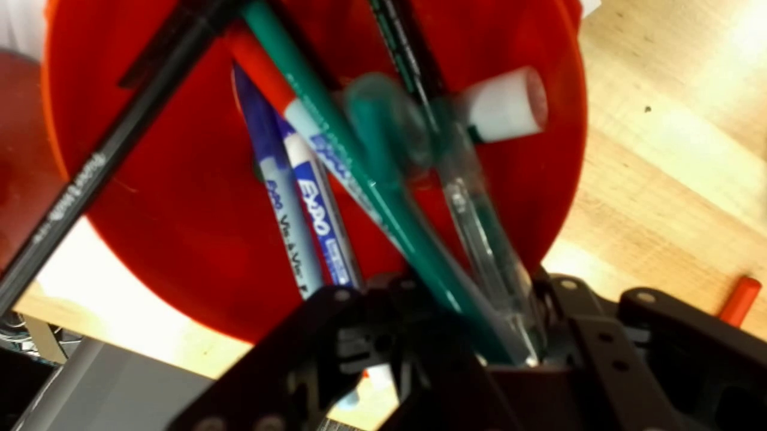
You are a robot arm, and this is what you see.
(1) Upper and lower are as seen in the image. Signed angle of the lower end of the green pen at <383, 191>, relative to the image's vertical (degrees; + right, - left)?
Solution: 36
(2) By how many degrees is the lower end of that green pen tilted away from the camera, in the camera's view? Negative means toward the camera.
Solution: 2
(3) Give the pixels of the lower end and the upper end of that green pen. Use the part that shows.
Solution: <513, 369> and <248, 4>
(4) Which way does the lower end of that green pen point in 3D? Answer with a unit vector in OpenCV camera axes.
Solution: (0.59, 0.81, 0.07)
